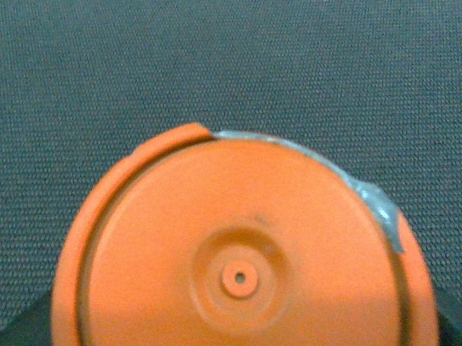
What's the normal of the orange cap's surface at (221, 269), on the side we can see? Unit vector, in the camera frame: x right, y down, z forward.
[0.09, -0.17, -0.98]
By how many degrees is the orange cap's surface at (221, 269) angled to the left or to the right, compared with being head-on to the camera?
right by 3 degrees
